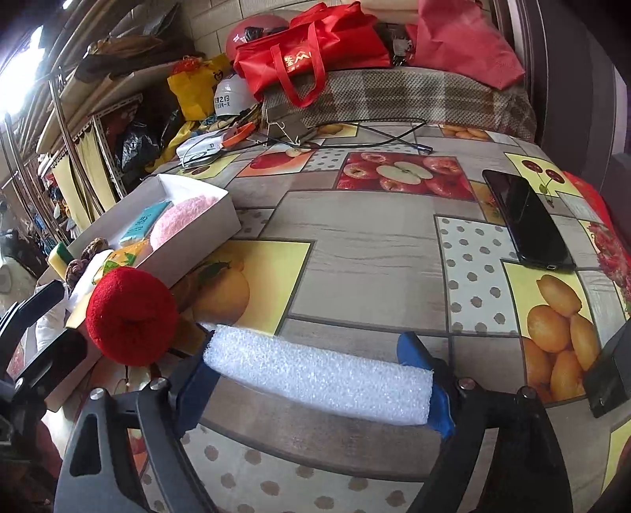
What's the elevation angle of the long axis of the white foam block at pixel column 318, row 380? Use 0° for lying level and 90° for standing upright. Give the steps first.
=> Ends: right column 431, row 403; left column 208, row 342
Axis, left to right (right, down, forward): [0.94, 0.14, -0.31]
Up: [-0.15, -0.71, -0.69]
Result: 2 degrees
